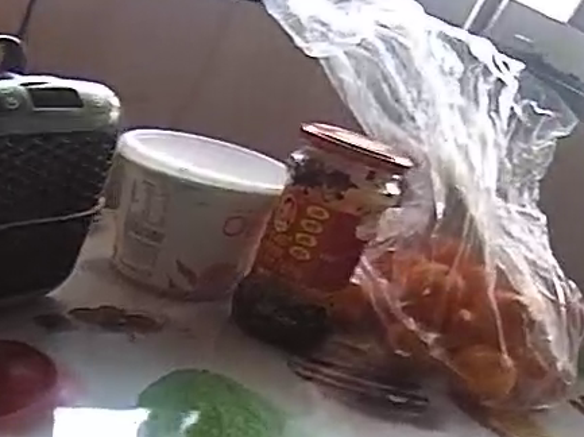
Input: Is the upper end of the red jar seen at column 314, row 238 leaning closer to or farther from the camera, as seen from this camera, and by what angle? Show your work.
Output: Ends: upper column 362, row 134; lower column 269, row 344
Axis, lower to upper (right, down, forward): [0.34, -0.90, -0.27]
Result: 17° closer
